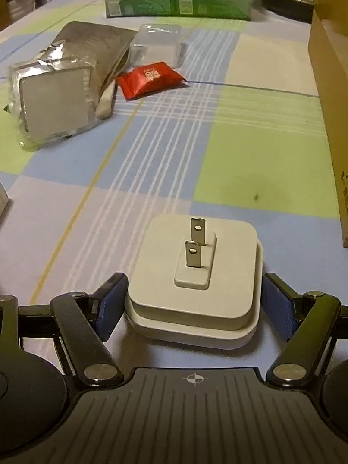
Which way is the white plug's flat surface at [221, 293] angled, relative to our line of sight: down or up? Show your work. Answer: Normal (right, down, forward): [-0.08, -0.60, -0.80]
Result: Up.
